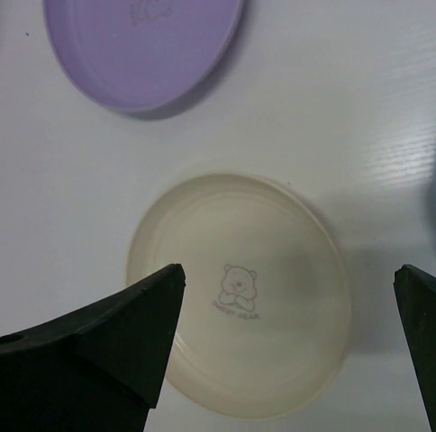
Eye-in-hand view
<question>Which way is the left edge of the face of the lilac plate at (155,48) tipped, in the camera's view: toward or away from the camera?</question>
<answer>away from the camera</answer>
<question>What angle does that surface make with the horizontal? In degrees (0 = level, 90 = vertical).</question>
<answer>1°</answer>
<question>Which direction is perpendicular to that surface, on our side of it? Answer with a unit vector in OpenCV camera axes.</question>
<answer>x=-0.52, y=0.05, z=-0.85</answer>
